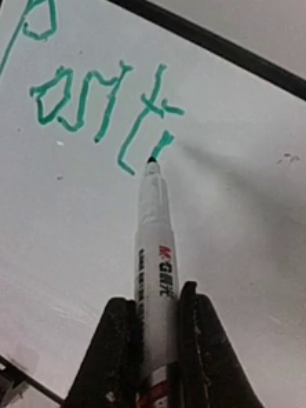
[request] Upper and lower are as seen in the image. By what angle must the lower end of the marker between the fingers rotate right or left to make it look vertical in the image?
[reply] Turn it 2° left.
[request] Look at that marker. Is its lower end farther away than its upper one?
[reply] No.
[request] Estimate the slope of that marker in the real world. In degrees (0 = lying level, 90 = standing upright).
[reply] 29°.
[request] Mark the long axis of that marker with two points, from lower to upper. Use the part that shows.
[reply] x=161, y=407 and x=152, y=159
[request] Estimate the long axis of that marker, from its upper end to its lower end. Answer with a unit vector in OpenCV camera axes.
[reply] [0.02, 0.54, -0.84]
